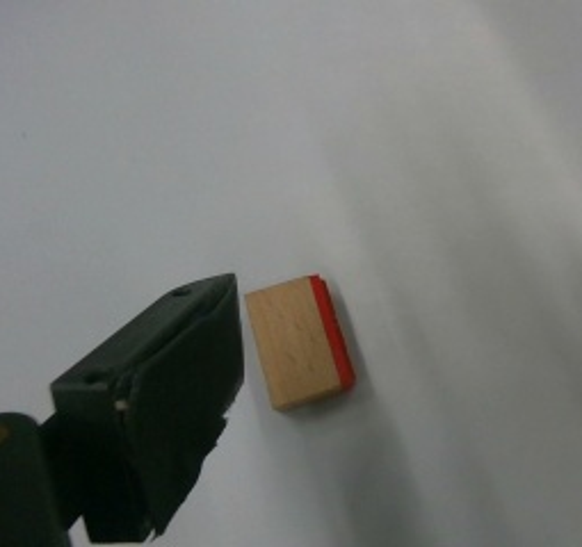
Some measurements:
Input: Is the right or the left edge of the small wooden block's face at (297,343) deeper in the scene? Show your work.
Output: Normal (right, down, forward): [-0.17, -0.31, -0.93]
Result: Left.
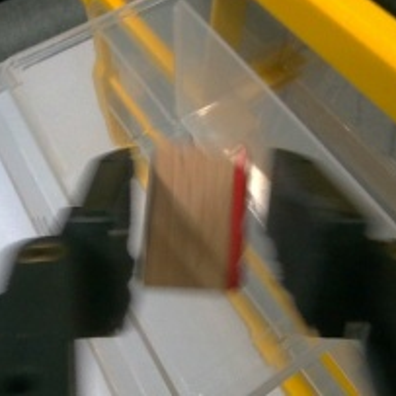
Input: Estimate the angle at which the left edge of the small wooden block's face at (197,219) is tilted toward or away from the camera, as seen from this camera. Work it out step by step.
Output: Normal (right, down, forward): [0.01, 0.09, -1.00]
Result: Toward by 1°.
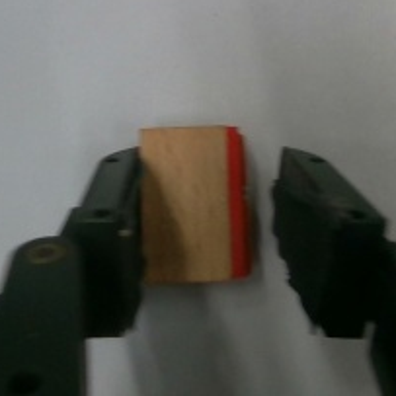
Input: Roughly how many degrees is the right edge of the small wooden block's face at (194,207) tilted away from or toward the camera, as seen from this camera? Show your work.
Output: Normal (right, down, forward): [0.00, -0.03, -1.00]
Result: 0°.
